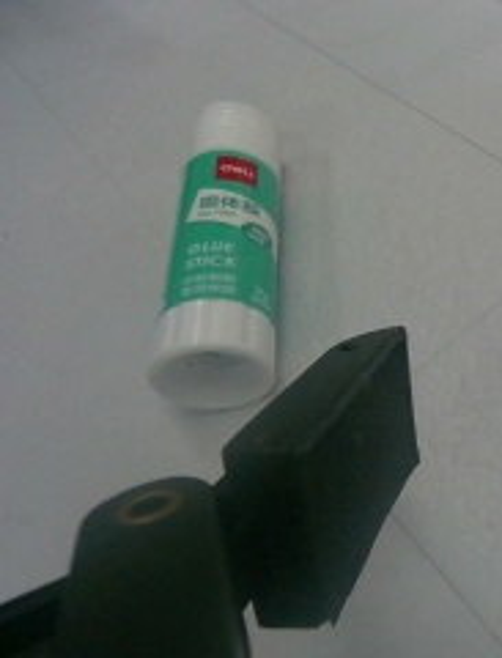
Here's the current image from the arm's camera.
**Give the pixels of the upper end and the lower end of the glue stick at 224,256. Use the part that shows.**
240,103 and 208,407

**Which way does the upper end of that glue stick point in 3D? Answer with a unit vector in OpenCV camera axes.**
[0.05, -0.83, 0.56]

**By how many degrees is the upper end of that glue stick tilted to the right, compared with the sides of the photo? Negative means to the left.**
6

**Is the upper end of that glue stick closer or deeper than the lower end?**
Deeper.

